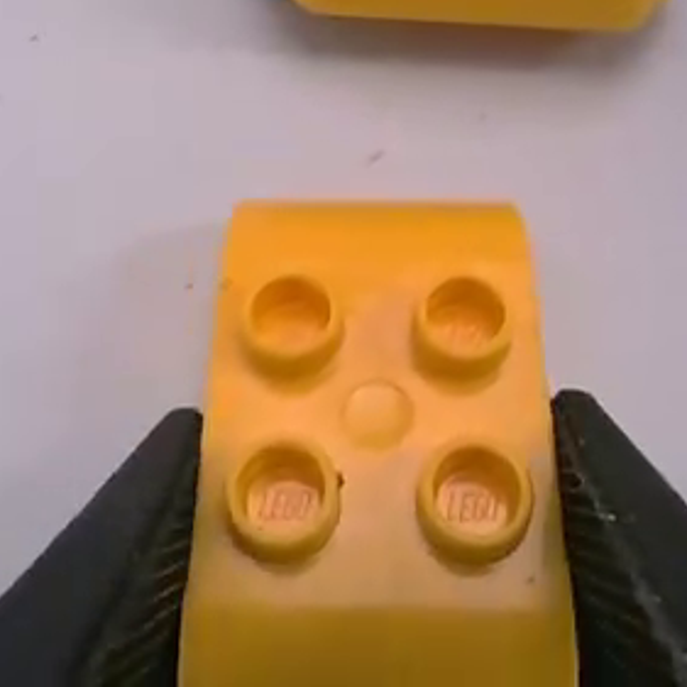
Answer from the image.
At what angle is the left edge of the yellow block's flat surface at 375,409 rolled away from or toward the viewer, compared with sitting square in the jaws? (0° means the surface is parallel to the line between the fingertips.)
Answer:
0 degrees
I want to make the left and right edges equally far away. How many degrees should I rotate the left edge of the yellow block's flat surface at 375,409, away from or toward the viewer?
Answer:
0 degrees
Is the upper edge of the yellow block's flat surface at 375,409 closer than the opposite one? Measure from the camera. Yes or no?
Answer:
No
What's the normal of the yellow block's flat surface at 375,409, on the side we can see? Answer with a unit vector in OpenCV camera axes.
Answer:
x=-0.02, y=-0.40, z=-0.92
